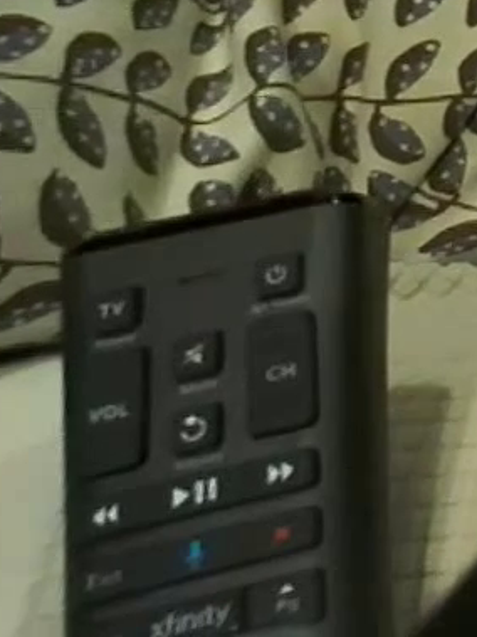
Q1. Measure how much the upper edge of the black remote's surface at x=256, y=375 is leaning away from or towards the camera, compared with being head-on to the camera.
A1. 11° away from the camera

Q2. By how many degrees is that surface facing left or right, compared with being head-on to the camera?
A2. 22° left

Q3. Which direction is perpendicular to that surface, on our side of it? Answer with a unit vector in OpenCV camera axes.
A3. x=-0.38, y=-0.21, z=-0.90

